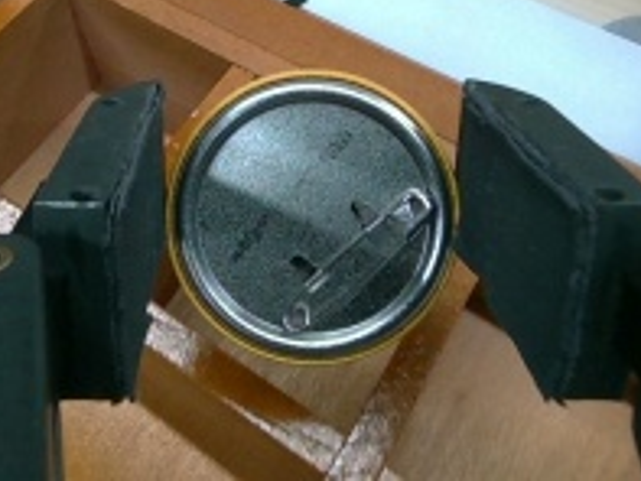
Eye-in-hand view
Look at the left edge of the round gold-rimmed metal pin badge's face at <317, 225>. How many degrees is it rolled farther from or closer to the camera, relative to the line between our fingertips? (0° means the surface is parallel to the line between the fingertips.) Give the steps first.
Normal (right, down, forward): x=0.01, y=0.01, z=-1.00
Line between the fingertips: x=0.99, y=-0.01, z=0.11
Result: 5° farther.
